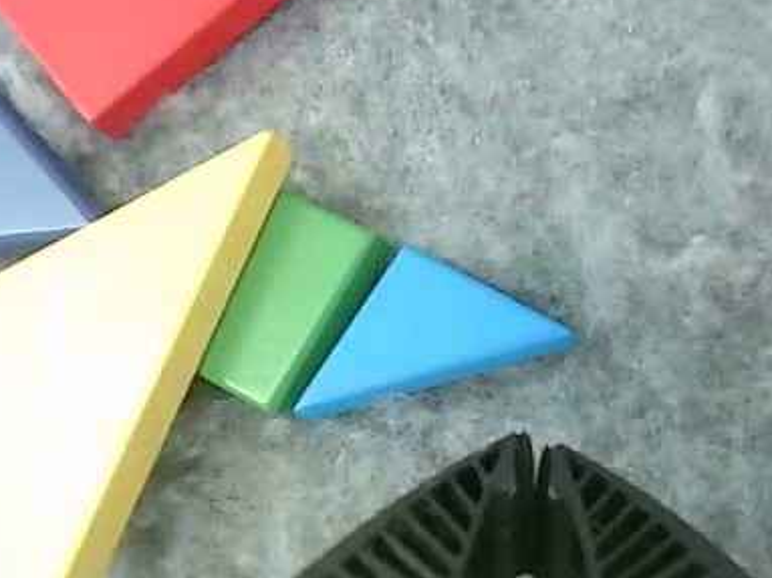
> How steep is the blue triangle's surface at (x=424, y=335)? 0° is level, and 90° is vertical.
2°
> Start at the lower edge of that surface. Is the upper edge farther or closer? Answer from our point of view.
farther
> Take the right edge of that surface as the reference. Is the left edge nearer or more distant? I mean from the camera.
more distant
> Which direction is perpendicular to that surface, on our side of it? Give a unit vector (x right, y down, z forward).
x=-0.35, y=-0.31, z=-0.89
